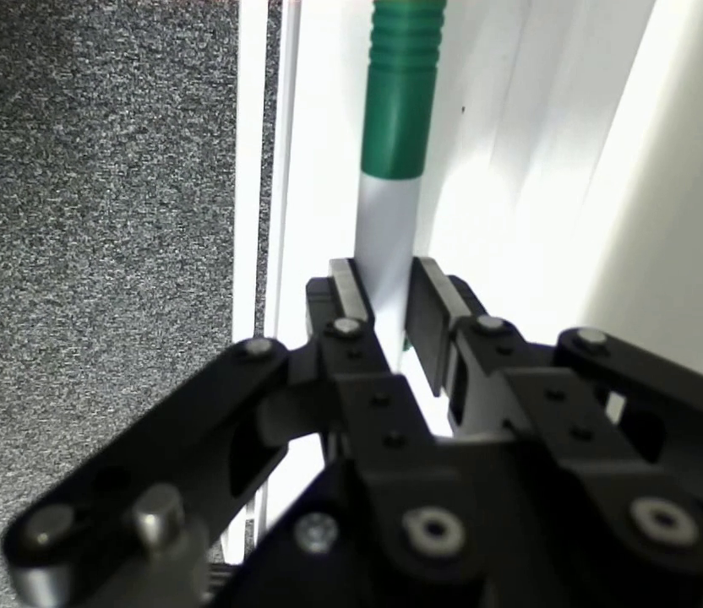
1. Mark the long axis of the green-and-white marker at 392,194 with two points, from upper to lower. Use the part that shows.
405,0 and 381,367
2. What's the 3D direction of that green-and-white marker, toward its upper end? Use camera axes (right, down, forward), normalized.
(0.03, -0.89, -0.45)
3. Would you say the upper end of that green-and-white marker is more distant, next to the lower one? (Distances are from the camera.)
Nope.
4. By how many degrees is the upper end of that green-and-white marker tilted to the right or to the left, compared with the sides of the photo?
4° to the right.
